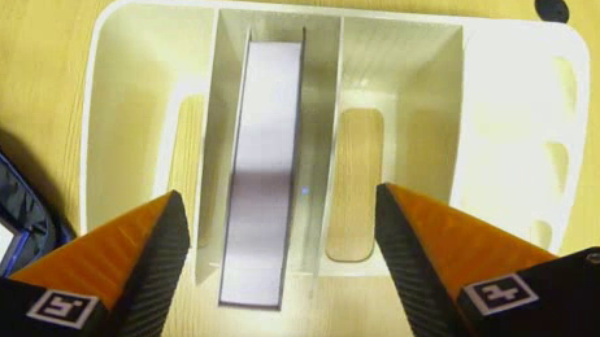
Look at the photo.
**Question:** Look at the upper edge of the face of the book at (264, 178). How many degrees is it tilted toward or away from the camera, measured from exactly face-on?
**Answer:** Away by 6 degrees.

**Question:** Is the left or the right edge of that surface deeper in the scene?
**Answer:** Left.

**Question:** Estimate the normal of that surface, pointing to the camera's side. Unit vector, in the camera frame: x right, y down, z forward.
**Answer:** [-0.15, -0.12, -0.98]

